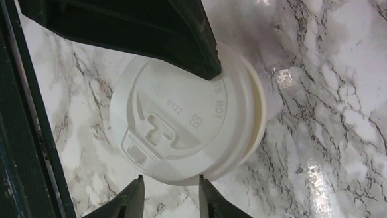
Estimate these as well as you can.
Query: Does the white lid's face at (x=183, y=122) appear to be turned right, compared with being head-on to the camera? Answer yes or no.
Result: no
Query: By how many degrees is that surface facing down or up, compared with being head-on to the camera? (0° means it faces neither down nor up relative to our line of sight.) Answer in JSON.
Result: {"direction": "up", "degrees": 2}
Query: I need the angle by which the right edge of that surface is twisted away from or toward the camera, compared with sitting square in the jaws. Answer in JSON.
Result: {"direction": "toward", "degrees": 17}
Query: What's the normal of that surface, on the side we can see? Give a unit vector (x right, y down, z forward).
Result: (-0.25, -0.08, -0.96)
